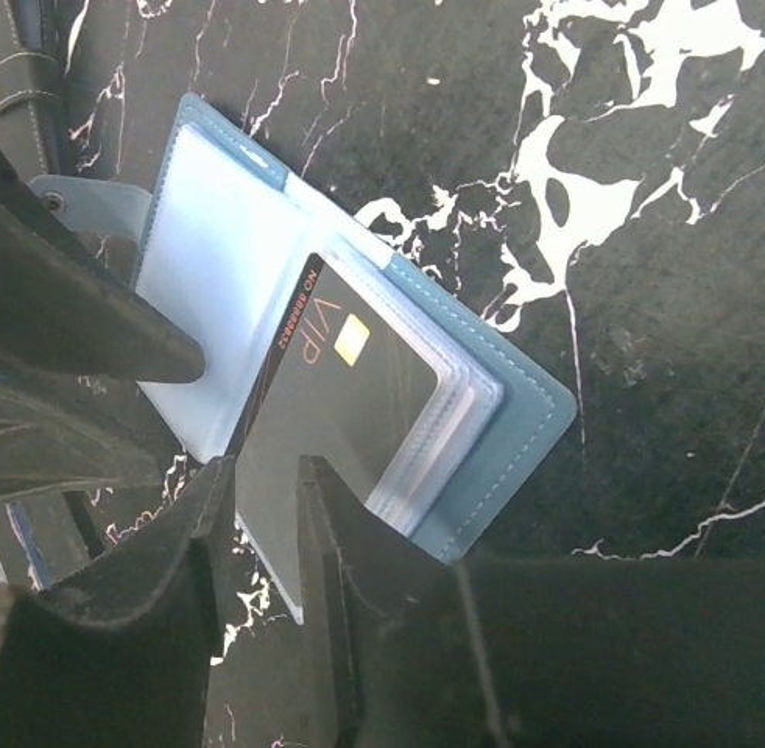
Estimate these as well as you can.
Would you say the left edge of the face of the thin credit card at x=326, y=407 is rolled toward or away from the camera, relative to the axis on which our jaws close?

Away

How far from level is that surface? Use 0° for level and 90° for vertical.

3 degrees

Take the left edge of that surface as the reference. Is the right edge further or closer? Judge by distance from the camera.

Closer

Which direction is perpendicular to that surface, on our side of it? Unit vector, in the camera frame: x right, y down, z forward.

(-0.67, 0.06, -0.74)

